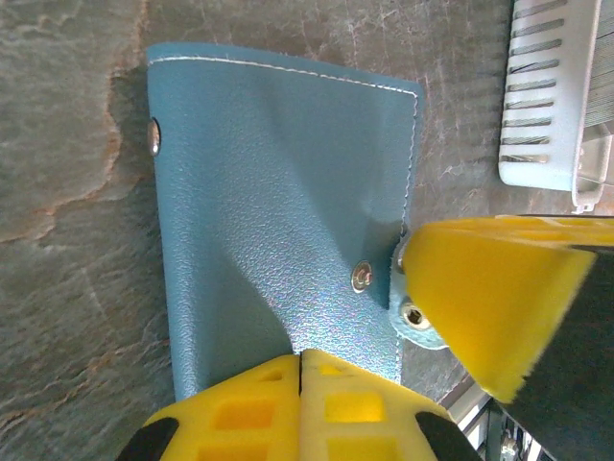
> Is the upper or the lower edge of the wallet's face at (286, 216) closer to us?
the upper edge
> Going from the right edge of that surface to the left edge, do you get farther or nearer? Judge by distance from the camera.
nearer
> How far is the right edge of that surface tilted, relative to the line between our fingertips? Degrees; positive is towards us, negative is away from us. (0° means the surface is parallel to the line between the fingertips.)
-41
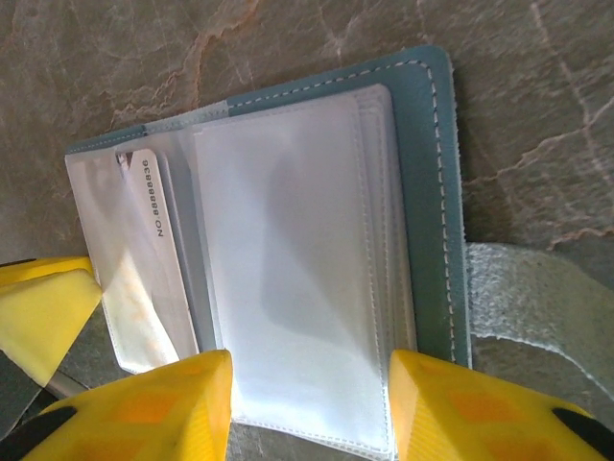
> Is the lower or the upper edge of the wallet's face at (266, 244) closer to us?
the upper edge
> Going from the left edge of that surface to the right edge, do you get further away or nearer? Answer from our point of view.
nearer
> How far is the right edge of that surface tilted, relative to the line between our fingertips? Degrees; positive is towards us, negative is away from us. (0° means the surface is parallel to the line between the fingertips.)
30
